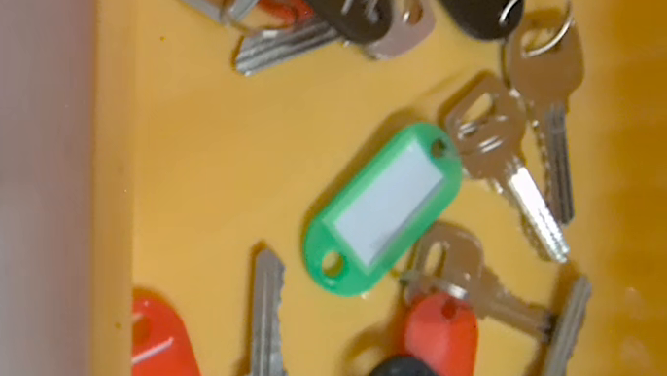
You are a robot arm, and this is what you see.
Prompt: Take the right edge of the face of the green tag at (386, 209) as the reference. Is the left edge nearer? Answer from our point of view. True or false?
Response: true

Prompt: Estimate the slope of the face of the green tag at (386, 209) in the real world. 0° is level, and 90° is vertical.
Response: 0 deg

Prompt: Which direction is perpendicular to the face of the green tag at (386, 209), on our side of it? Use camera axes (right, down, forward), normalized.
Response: (0.46, 0.05, -0.88)

